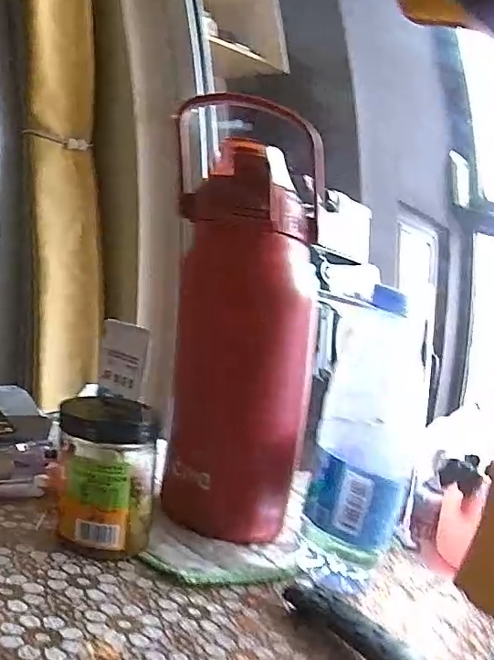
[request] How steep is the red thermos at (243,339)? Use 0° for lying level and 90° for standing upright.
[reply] 84°
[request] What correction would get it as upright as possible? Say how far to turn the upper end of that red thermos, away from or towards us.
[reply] turn it 6° towards us
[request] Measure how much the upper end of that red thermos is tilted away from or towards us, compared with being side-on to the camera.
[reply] 0°
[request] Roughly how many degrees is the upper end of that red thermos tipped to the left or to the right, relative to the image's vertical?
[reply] 3° right
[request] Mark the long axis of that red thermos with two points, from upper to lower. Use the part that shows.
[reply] (240,137) and (219,541)
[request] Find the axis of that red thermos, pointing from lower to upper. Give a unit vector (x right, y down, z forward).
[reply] x=0.12, y=-0.99, z=0.01
